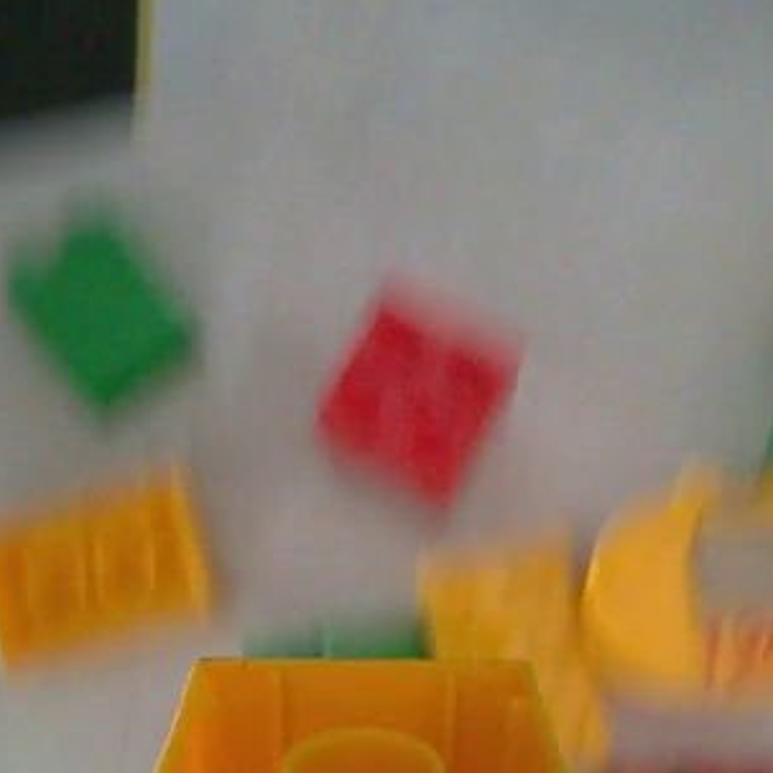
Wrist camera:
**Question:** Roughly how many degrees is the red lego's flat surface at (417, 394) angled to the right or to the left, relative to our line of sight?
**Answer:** Left by 3°.

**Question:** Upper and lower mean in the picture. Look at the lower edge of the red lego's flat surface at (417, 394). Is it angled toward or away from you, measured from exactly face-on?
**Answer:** Toward.

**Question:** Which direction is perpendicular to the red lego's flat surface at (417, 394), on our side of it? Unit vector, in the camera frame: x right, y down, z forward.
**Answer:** [-0.07, -0.37, -0.92]

